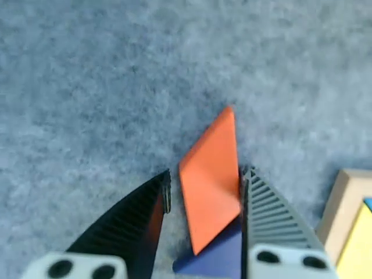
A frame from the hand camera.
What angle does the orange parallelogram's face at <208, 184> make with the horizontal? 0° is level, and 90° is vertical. 2°.
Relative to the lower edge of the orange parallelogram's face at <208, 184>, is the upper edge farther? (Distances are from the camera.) No.
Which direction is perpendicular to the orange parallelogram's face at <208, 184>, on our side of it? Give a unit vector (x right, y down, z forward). (-0.01, 0.36, -0.93)
